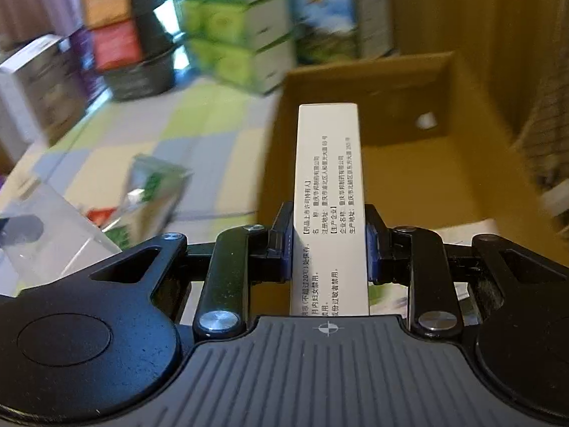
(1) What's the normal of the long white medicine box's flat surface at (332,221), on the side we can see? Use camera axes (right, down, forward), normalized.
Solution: x=-0.13, y=-0.45, z=-0.88
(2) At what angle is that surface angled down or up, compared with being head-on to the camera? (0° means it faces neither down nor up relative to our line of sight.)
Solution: 26 degrees up
